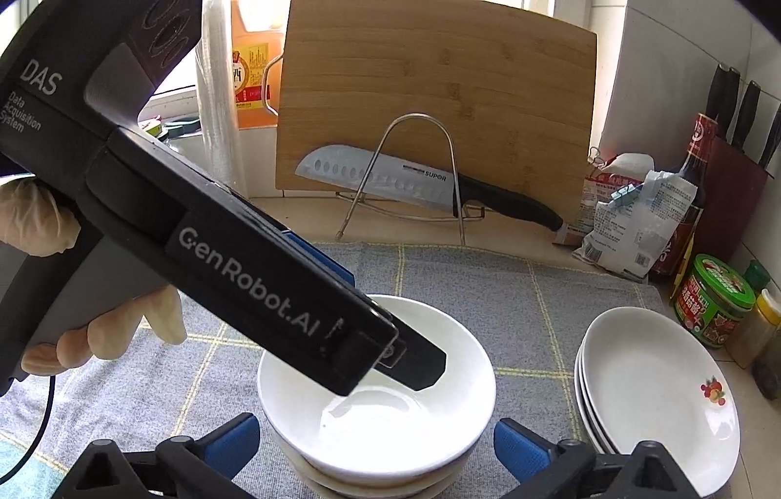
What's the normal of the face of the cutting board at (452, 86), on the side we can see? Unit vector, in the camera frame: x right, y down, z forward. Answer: [-0.04, 0.25, -0.97]
